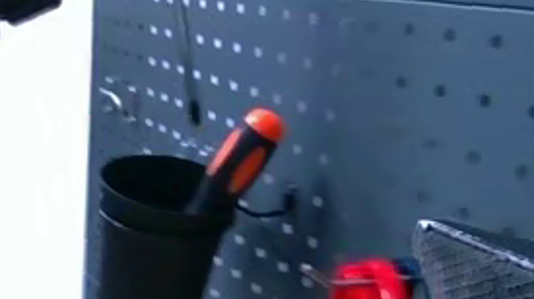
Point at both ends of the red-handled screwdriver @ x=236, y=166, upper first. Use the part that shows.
x=275, y=113 and x=198, y=219

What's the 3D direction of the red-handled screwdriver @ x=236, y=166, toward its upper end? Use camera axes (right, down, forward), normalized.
[0.57, -0.80, -0.18]

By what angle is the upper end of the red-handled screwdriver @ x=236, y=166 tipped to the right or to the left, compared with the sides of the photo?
To the right by 36 degrees

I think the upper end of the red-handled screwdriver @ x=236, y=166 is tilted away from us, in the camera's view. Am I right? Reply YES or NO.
NO

